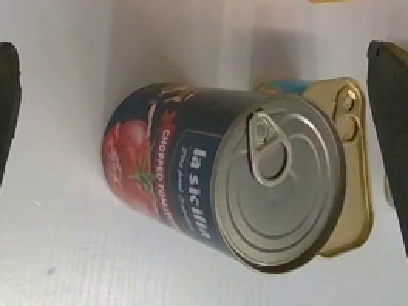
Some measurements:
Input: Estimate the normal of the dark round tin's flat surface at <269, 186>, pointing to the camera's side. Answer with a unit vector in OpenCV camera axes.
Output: x=0.53, y=0.15, z=-0.84
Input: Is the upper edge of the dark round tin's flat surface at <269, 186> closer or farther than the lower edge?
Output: closer
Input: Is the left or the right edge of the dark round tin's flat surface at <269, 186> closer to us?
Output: left
